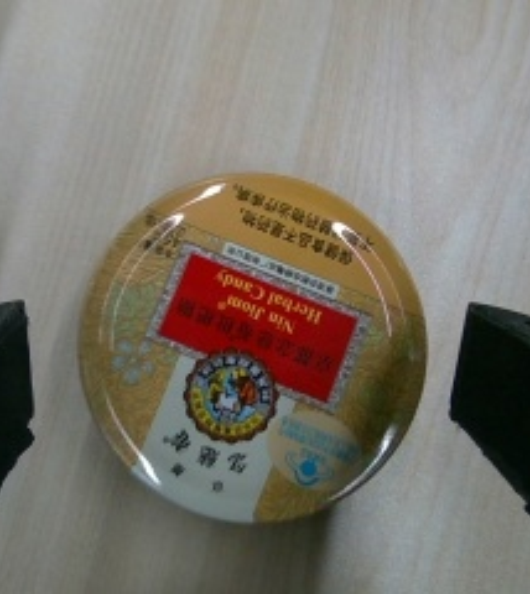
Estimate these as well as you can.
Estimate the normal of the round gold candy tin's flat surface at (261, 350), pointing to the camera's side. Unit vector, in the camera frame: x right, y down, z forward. (0.13, -0.11, -0.99)
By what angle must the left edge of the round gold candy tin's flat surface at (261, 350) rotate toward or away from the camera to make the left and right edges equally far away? Turn it 7° away from the camera
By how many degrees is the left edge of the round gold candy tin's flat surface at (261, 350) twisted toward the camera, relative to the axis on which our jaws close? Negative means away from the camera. 0
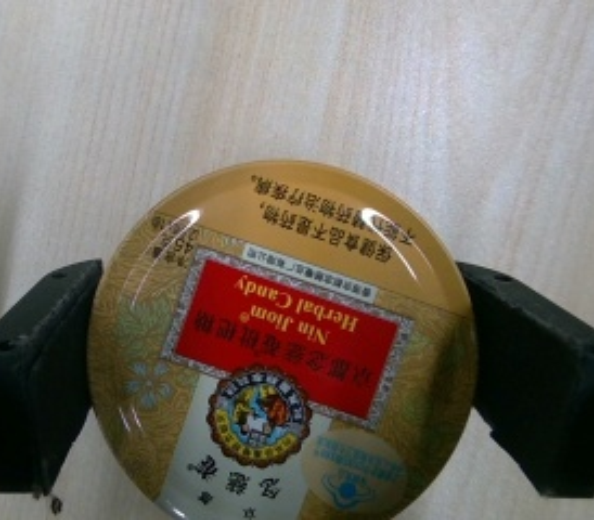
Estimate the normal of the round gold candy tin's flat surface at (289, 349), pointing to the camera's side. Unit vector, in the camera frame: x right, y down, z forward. (0.10, 0.01, -0.99)
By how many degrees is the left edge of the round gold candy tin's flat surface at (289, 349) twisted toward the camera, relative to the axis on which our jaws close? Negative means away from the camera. -2
